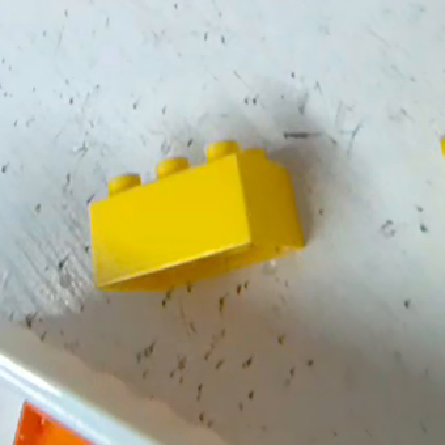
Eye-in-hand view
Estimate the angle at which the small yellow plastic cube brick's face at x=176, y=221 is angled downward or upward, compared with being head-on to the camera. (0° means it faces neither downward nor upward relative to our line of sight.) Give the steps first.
Normal (right, down, forward): (-0.47, -0.03, -0.88)
Result: 3 degrees up
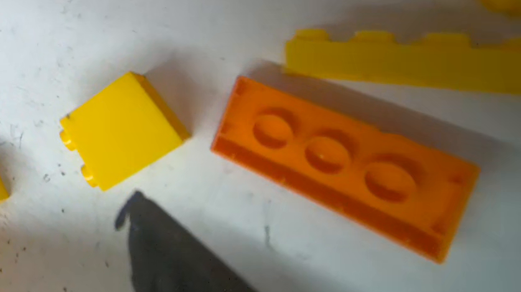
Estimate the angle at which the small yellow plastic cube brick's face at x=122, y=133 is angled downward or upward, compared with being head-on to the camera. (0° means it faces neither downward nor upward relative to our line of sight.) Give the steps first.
Normal (right, down, forward): (0.02, 0.07, -1.00)
Result: 4 degrees down
